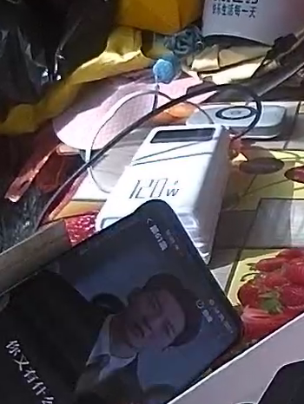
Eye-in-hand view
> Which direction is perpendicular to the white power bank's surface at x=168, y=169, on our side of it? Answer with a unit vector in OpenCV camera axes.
x=-0.17, y=-0.89, z=-0.42
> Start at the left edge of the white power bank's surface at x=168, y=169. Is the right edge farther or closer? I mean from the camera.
Closer.
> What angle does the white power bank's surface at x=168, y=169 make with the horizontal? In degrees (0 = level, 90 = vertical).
1 degree.
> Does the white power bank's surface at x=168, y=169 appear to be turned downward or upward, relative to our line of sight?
Up.
